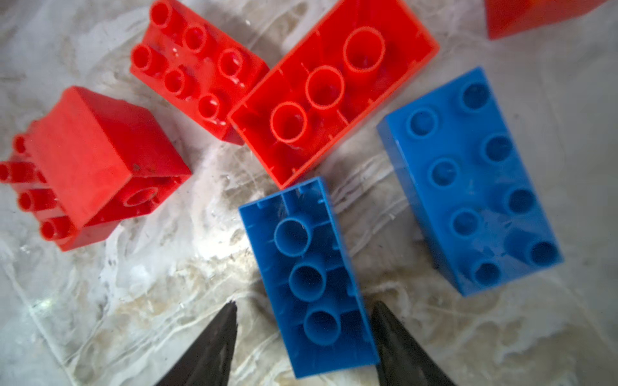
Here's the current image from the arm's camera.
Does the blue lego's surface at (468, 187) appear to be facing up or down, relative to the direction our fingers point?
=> Up
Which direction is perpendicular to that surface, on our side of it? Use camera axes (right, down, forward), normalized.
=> [-0.13, 0.10, -0.99]
